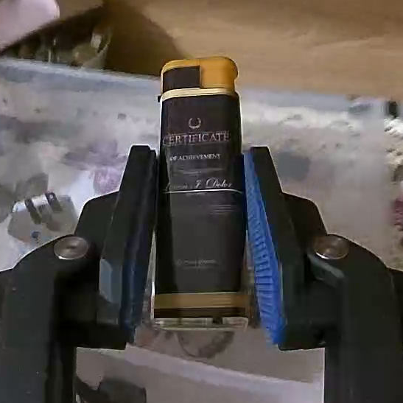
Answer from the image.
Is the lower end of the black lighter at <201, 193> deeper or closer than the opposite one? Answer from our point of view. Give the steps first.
Ends: lower <204, 327>; upper <197, 57>
Axis, upper to lower (right, down, forward): (0.02, 0.94, -0.34)
Result: Closer.
